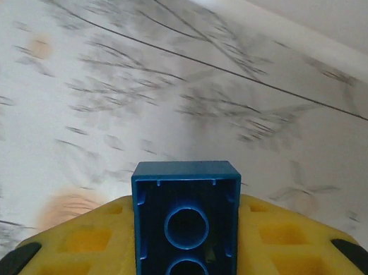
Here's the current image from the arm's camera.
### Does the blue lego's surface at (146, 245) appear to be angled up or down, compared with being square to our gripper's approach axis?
up

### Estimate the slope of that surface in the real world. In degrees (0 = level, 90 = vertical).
13 degrees

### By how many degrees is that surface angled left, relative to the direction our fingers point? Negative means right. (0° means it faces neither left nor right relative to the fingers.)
-2

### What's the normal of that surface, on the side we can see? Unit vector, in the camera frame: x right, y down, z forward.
[0.05, 0.04, -1.00]

